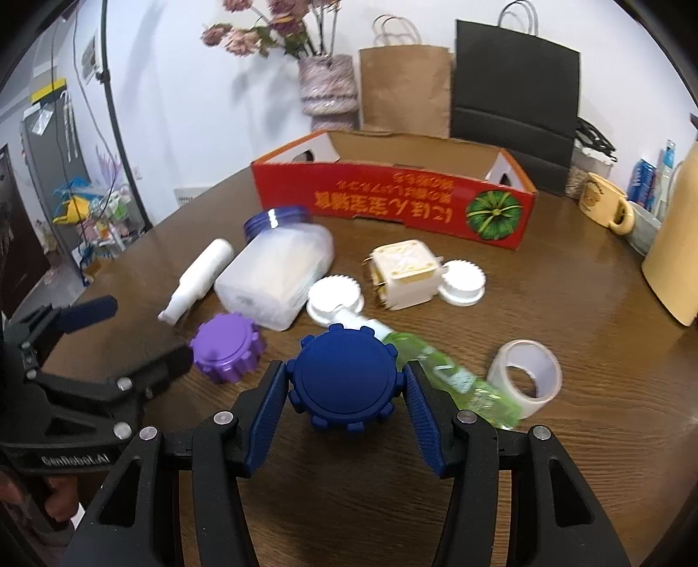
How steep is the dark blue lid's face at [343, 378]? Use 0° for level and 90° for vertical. 9 degrees.
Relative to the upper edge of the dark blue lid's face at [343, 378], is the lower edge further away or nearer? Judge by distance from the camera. Nearer.
